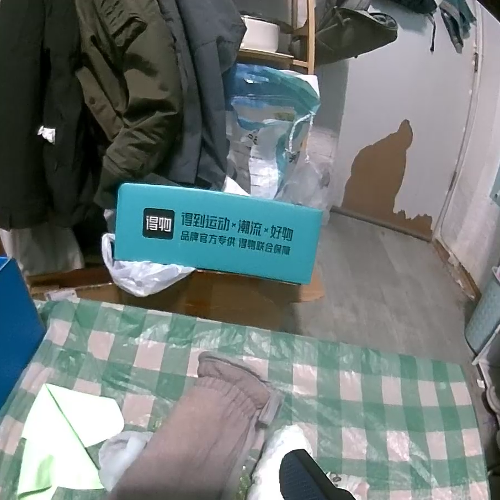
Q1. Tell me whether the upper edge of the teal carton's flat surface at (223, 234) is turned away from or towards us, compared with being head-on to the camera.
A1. towards

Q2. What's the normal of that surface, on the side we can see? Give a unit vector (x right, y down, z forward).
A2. (0.12, 0.24, -0.96)

